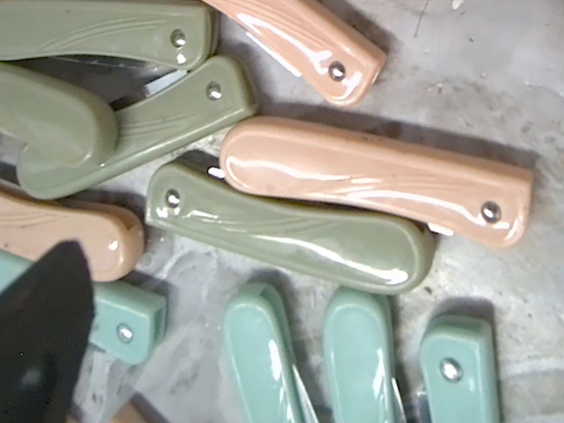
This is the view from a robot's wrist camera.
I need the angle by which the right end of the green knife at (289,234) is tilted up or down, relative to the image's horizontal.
14 degrees down
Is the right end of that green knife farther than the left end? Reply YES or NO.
NO
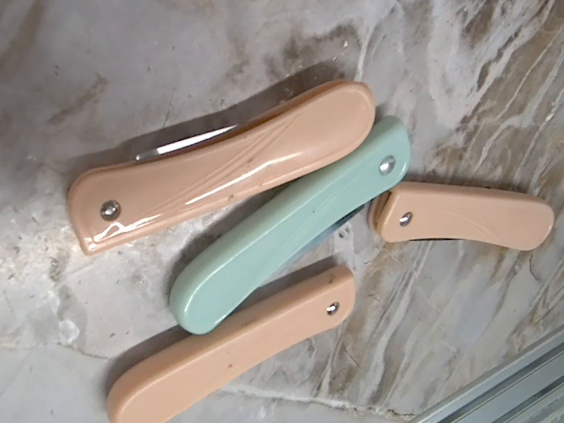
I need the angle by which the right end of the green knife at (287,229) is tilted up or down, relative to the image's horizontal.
38 degrees up
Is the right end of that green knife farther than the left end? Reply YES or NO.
YES
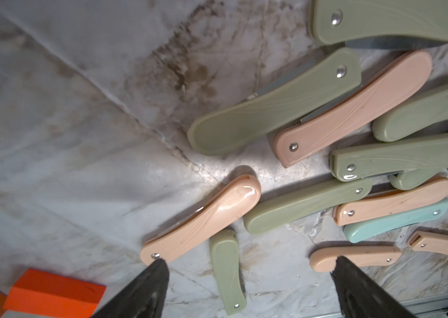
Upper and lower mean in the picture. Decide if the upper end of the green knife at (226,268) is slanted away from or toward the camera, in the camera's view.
toward
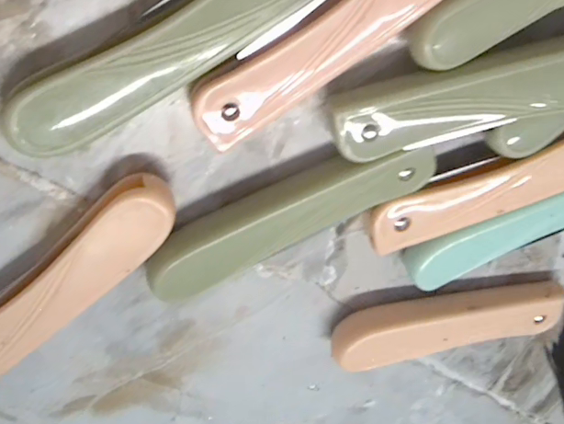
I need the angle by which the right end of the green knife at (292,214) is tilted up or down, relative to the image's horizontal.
23 degrees up
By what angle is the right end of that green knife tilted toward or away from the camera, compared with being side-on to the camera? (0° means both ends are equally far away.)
3 degrees away
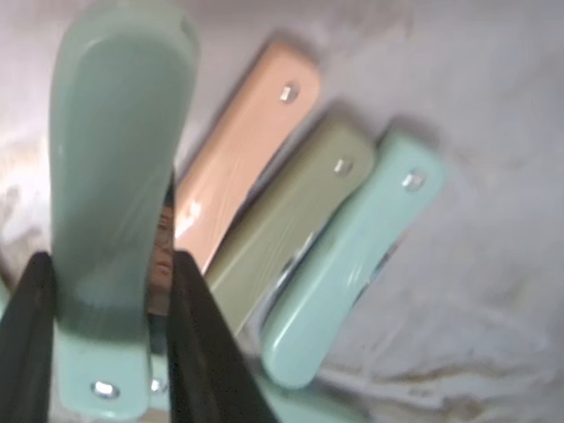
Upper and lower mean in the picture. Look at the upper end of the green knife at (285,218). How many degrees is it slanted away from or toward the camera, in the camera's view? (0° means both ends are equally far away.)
15 degrees toward
